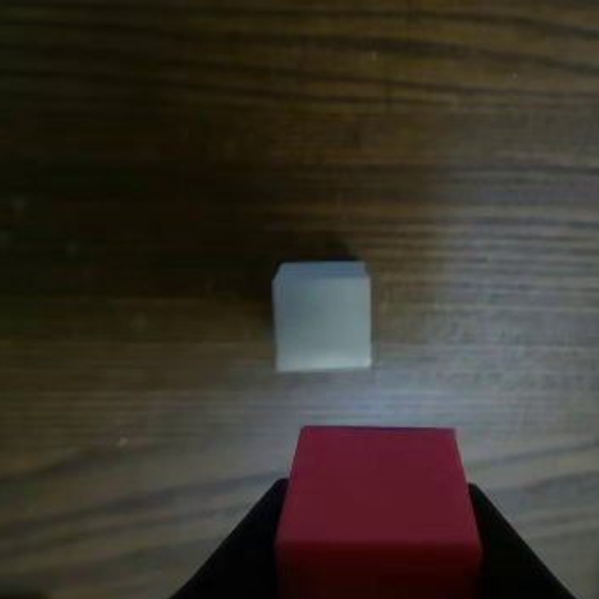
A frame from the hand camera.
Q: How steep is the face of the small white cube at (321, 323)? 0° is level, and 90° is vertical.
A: 3°.
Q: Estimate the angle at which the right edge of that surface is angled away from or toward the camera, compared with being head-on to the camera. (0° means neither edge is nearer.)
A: 3° away from the camera.
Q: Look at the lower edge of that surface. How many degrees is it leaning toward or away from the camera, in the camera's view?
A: 15° away from the camera.
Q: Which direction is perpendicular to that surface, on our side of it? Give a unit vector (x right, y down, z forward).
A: [0.01, 0.22, -0.98]
